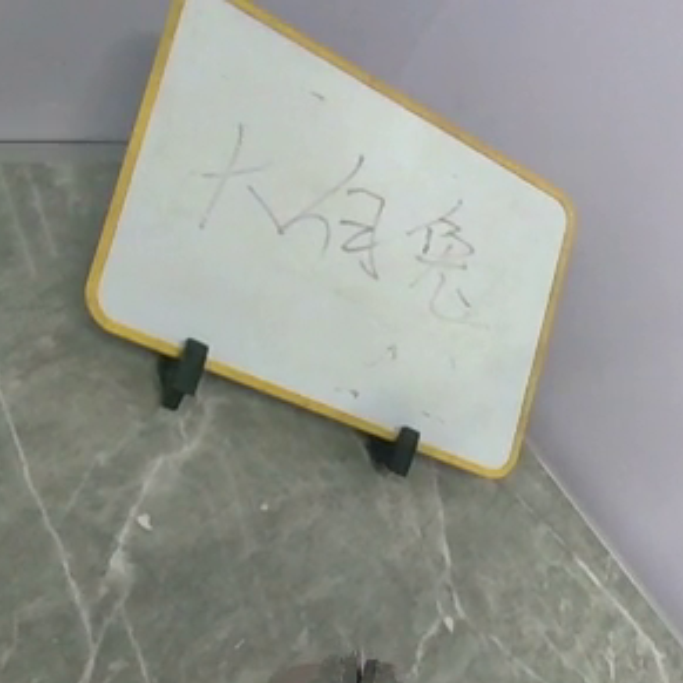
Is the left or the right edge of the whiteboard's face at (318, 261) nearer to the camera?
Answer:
the left edge
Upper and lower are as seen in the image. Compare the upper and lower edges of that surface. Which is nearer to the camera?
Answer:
the lower edge
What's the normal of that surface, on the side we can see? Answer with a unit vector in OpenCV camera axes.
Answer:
(0.44, -0.17, -0.88)
